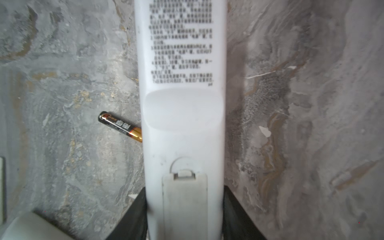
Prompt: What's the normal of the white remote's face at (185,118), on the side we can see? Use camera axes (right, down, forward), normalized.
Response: (0.09, 0.11, -0.99)

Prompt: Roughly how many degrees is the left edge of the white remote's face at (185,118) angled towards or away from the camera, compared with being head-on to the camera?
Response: towards by 3°

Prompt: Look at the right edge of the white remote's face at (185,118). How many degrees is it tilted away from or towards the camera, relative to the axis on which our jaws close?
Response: away by 1°

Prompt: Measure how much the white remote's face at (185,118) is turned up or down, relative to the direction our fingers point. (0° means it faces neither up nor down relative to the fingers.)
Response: up by 21°

